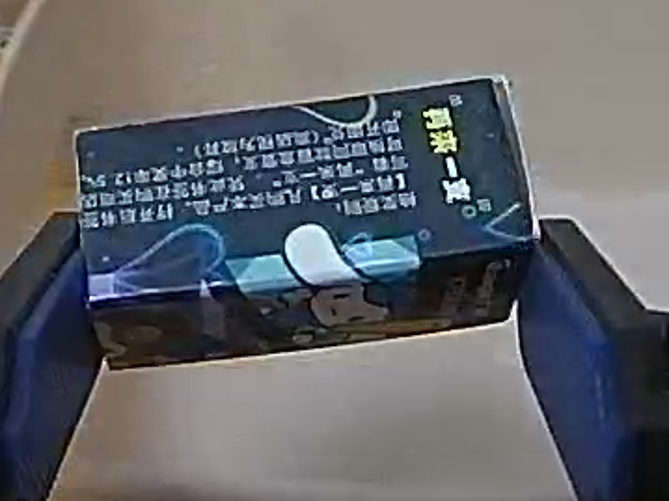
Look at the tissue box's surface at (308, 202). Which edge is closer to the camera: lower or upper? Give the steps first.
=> Normal (right, down, forward): x=0.03, y=-0.48, z=-0.88
Result: Lower.
